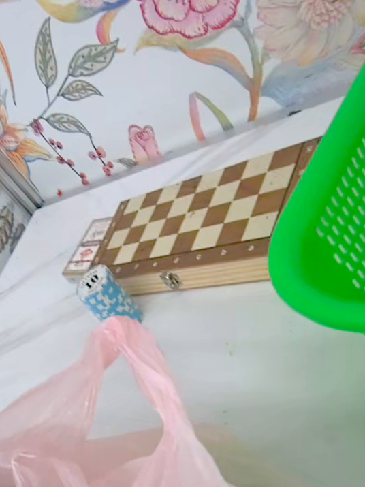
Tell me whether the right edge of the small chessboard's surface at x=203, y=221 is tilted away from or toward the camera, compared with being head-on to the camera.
Toward.
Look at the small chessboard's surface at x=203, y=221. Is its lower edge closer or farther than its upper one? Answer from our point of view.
Closer.
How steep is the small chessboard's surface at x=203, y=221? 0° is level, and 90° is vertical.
0°.
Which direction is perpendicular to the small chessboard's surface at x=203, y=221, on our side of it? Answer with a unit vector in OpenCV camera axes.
x=-0.50, y=-0.66, z=-0.56
